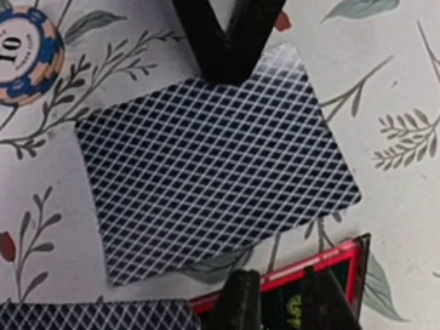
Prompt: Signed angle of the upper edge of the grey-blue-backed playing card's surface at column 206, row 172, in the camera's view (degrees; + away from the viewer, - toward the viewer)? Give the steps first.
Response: Normal (right, down, forward): (-0.15, -0.21, -0.97)
Result: 12

